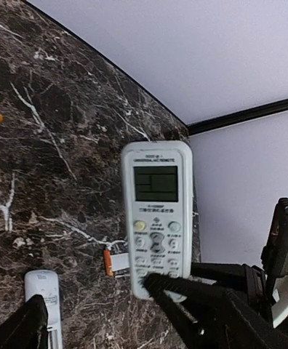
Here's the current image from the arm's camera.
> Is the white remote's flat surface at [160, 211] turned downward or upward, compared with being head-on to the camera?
down
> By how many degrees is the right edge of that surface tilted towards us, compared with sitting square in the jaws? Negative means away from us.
13
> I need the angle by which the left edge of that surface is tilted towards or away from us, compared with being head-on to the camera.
away by 7°
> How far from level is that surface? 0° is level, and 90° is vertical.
73°
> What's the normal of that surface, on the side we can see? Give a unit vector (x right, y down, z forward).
(-0.17, 0.24, -0.96)
